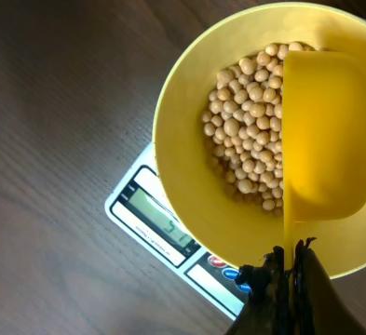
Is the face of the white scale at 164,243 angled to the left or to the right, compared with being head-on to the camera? Left.
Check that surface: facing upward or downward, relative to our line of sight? Down.
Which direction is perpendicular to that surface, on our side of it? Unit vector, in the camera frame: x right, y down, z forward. (-0.45, 0.38, -0.81)
